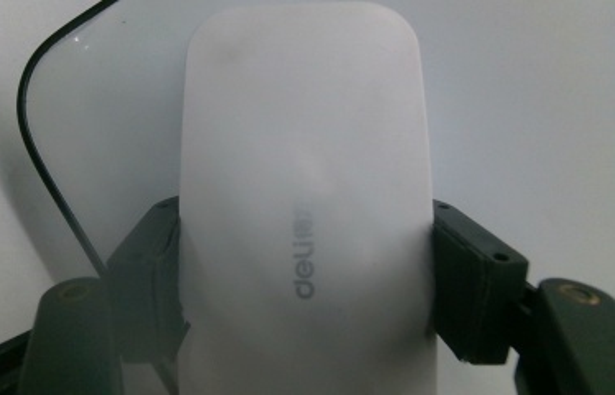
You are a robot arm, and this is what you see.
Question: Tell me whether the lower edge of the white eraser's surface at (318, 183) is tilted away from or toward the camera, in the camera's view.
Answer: Toward

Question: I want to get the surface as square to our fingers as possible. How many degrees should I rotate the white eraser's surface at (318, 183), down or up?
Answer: Turn it 28 degrees down

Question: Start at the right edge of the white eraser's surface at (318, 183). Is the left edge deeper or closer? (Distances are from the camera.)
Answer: Closer

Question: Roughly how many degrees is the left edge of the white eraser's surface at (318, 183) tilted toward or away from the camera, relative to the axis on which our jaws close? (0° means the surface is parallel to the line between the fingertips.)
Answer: 2 degrees toward

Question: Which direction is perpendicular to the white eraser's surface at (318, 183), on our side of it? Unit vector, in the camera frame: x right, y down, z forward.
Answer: x=0.15, y=-0.17, z=-0.97

